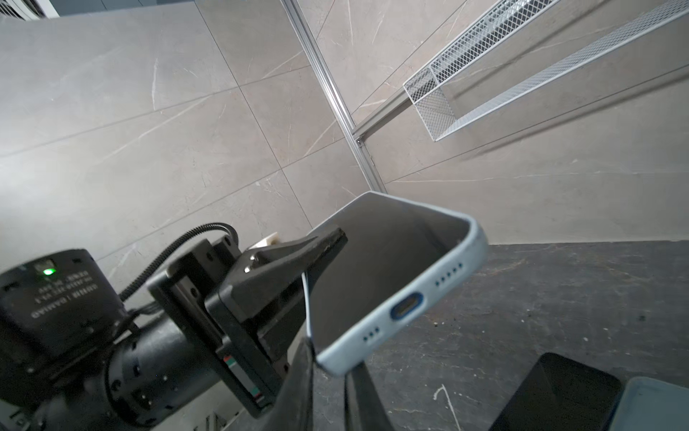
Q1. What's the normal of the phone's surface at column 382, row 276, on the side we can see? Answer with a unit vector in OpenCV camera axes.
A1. (-0.57, -0.79, -0.21)

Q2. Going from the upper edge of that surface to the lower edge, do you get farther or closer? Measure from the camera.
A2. Closer.

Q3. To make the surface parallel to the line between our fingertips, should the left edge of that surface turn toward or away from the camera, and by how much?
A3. Turn it toward the camera by 36 degrees.

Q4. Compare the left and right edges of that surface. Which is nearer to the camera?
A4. The right edge.

